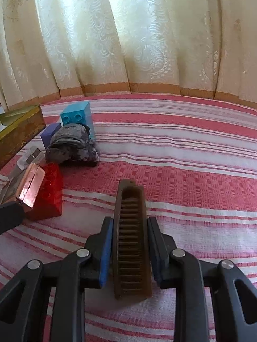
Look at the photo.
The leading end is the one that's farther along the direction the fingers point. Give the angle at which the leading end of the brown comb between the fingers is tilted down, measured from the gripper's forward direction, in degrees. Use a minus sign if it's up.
-30
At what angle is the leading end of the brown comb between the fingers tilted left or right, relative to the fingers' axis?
left by 2°
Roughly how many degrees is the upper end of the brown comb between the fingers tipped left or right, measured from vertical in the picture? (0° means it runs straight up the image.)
left by 3°
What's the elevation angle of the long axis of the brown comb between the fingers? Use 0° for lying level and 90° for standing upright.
2°
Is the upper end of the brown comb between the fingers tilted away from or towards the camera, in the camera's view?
away
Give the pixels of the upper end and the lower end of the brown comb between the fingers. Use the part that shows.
(128, 179) and (133, 299)
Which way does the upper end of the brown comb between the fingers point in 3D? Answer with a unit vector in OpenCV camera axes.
x=-0.03, y=-0.66, z=0.75
